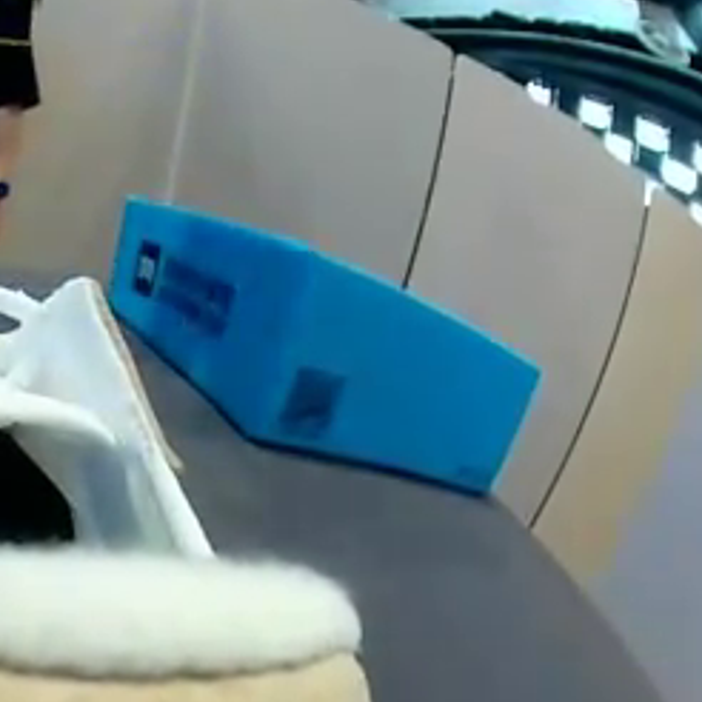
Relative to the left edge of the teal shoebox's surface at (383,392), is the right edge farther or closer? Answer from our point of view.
Farther
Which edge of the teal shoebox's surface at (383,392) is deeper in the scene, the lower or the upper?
The lower edge
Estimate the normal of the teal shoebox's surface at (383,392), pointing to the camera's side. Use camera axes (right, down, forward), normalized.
[0.58, 0.34, -0.74]
